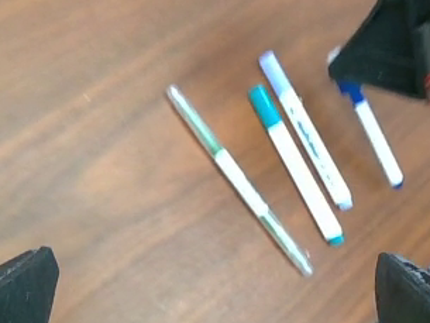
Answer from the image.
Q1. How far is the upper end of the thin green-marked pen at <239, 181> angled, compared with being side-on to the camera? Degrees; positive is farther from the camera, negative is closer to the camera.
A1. -5

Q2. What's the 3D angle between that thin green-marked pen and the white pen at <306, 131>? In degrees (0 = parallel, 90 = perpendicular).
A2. 9 degrees

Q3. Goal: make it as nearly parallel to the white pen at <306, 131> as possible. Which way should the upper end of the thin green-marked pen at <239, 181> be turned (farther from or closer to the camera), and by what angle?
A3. turn it farther from the camera by 3 degrees

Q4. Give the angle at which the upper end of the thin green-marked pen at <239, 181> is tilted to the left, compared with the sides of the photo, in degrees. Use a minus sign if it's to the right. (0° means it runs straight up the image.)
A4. 37

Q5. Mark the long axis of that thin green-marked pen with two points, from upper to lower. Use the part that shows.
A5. <168, 87> and <310, 274>

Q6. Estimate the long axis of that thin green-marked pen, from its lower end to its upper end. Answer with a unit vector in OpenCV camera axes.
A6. [-0.61, -0.80, -0.02]

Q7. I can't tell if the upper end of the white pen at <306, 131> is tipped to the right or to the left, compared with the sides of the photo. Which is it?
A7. left

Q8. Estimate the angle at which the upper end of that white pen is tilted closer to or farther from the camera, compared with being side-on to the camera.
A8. 0 degrees

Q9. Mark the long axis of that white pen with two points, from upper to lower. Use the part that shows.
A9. <264, 54> and <347, 209>

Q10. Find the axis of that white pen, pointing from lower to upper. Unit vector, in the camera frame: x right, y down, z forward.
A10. [-0.48, -0.88, 0.03]

